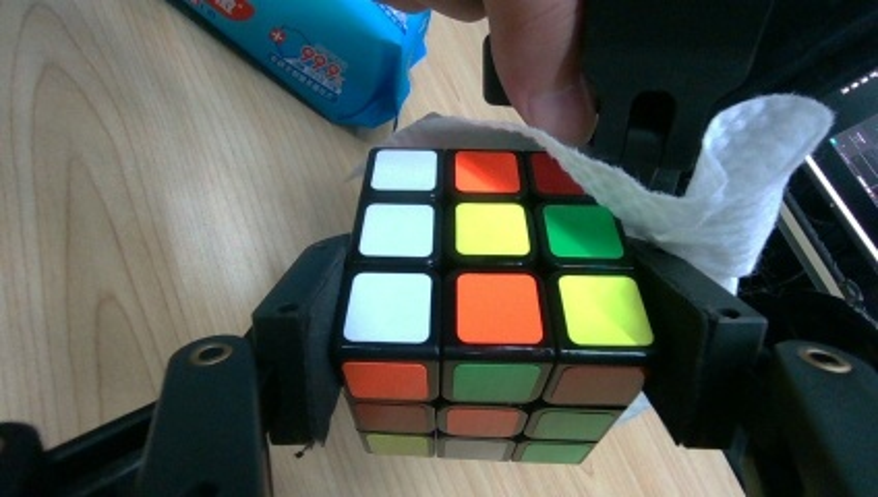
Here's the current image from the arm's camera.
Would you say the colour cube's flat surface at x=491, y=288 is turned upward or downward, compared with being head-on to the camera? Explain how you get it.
Normal (right, down, forward): [0.01, -0.61, -0.79]
Result: Up.
